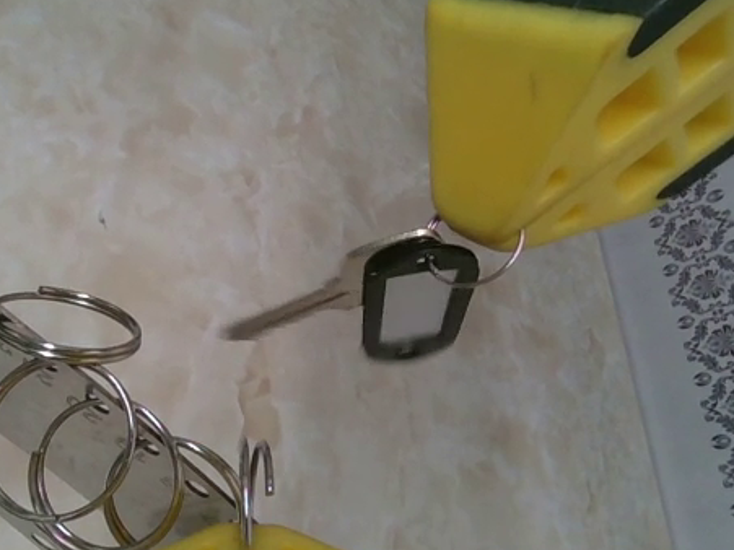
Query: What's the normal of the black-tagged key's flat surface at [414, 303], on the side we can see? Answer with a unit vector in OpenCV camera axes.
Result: (0.16, 0.68, -0.71)
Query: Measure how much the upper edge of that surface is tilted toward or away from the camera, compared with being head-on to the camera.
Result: toward by 47 degrees
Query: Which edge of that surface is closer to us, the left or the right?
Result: left
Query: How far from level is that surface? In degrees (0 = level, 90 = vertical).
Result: 74 degrees
